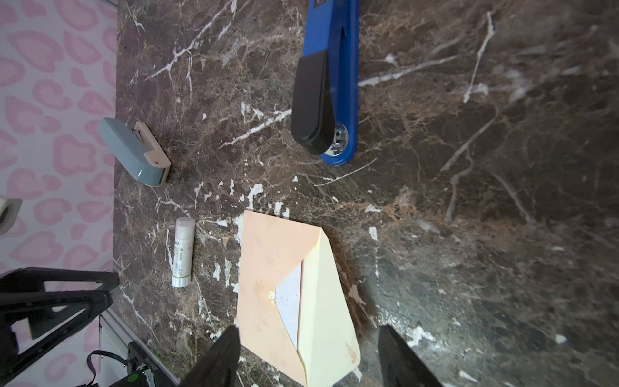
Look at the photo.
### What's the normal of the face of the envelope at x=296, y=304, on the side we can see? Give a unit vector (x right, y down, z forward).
[-0.52, 0.01, -0.85]

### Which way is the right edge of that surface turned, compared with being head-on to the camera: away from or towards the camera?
Towards

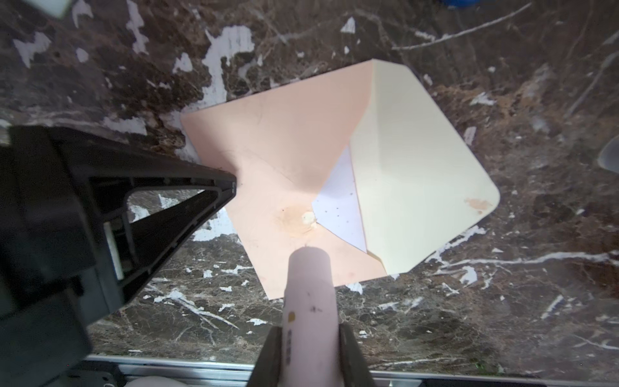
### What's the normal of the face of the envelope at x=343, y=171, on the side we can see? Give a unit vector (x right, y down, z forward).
[0.03, 0.51, -0.86]

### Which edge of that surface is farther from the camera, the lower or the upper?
Lower

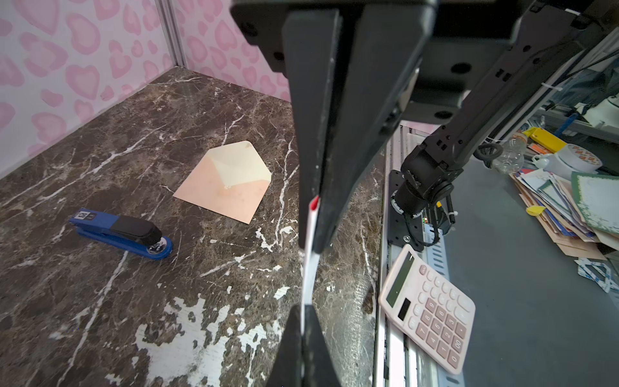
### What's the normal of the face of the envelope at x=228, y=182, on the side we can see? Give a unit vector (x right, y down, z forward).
[0.17, -0.60, -0.78]

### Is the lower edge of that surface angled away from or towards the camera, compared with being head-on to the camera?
Towards

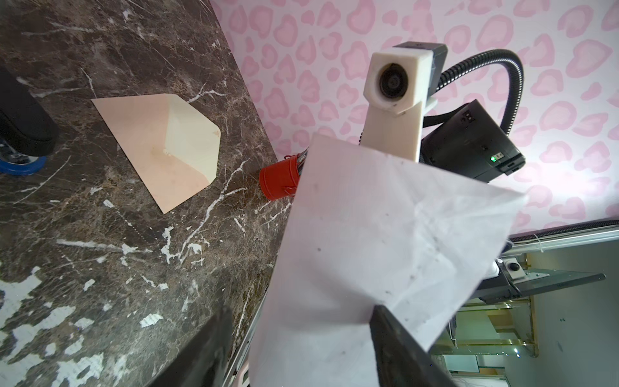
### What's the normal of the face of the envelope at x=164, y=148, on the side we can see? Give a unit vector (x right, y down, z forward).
[0.90, -0.23, -0.38]

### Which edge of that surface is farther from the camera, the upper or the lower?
Upper

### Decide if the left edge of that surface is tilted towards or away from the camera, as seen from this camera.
Towards

